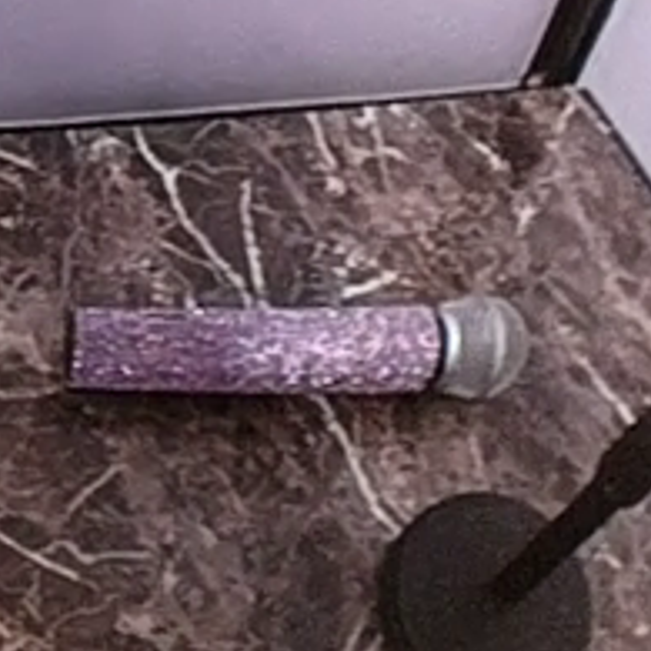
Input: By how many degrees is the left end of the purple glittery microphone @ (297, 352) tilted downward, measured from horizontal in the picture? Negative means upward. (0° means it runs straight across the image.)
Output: 0
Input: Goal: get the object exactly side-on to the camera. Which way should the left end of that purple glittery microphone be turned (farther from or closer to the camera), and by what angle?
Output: Turn it 21 degrees farther from the camera.
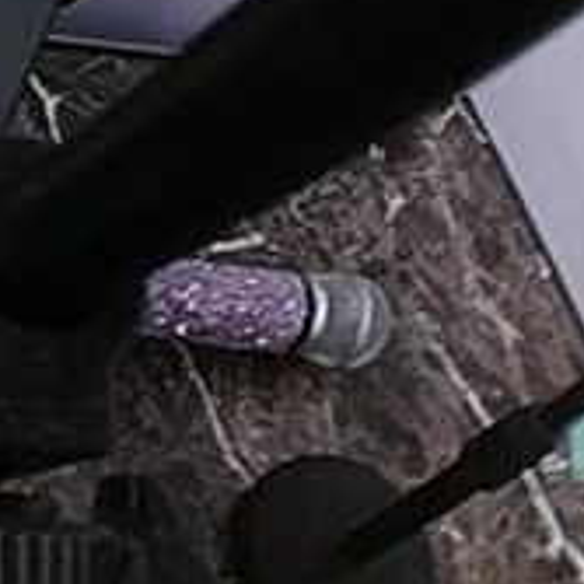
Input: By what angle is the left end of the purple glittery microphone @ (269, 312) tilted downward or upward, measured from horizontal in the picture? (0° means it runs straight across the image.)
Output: 9 degrees up.
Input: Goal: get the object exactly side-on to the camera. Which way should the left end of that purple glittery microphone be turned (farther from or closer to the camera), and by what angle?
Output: Turn it 27 degrees farther from the camera.
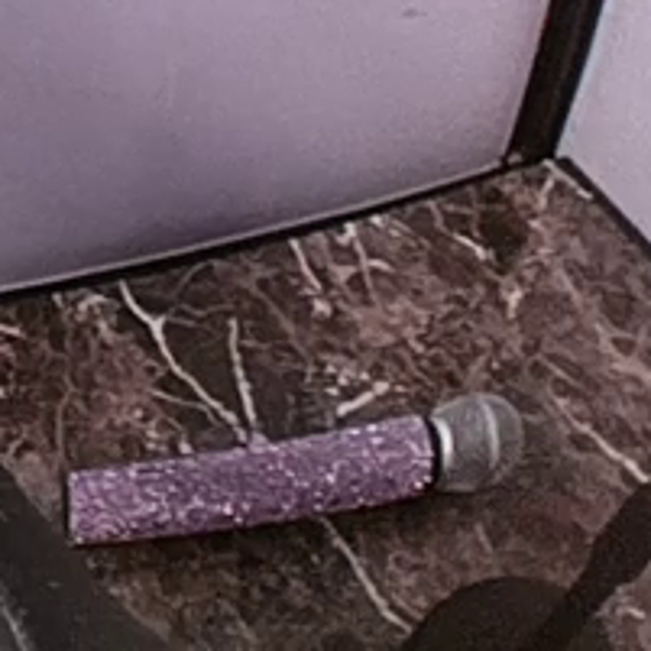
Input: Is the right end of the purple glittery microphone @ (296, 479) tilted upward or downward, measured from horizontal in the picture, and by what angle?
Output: 9 degrees up.
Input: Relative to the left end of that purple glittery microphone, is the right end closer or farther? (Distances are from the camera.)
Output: Farther.
